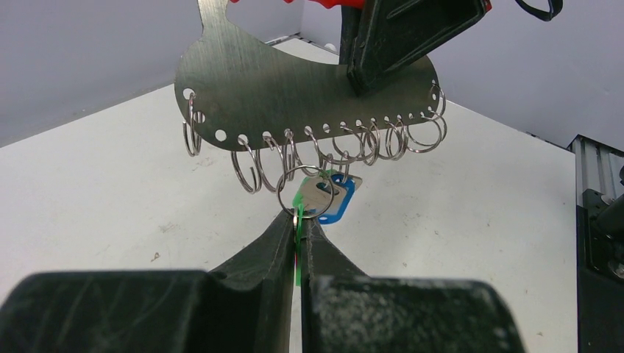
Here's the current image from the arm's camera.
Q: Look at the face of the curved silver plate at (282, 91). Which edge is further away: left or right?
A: right
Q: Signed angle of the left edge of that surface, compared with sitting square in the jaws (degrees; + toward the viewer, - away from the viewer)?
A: 34
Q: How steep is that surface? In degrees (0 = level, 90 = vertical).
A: 50°
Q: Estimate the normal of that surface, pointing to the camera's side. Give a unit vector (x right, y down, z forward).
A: x=0.55, y=0.00, z=-0.83
